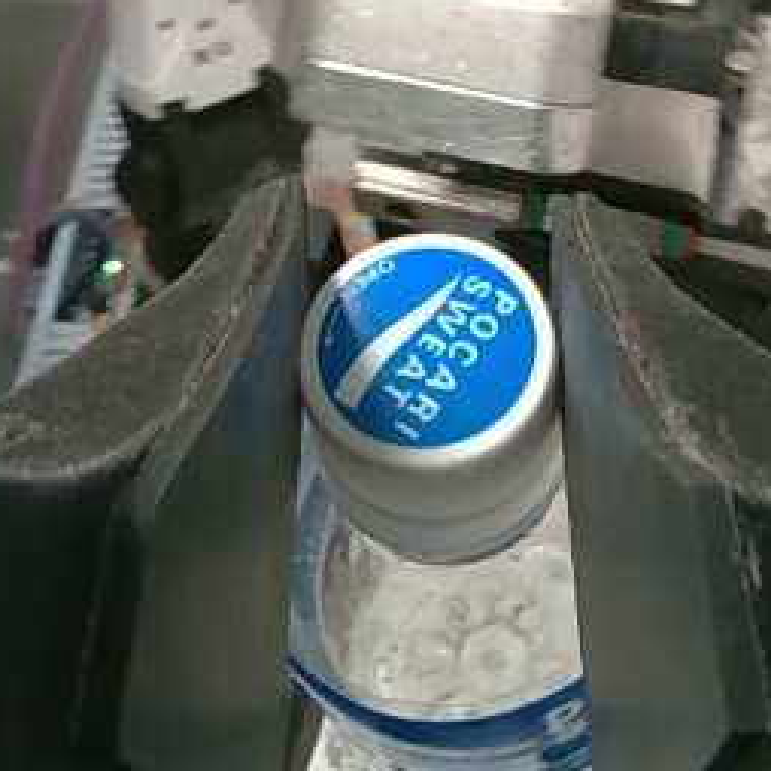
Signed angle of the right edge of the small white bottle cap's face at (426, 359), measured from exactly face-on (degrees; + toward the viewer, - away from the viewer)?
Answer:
5
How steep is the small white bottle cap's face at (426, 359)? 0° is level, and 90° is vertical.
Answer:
18°
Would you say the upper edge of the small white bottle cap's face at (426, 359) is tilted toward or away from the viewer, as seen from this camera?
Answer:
Away
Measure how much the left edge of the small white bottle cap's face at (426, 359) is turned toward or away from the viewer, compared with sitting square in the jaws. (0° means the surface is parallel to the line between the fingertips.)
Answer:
4° away
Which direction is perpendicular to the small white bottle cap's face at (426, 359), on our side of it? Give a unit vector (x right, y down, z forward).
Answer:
(-0.11, -0.31, -0.95)
